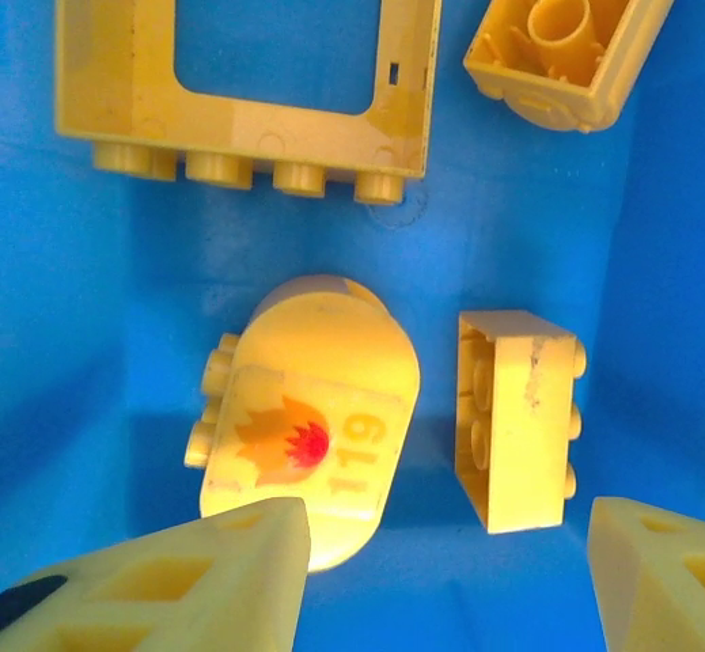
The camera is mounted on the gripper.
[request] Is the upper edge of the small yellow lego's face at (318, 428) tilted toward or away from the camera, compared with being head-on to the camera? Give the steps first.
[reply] Normal (right, down, forward): (0.02, 0.19, -0.98)
Result: Toward.
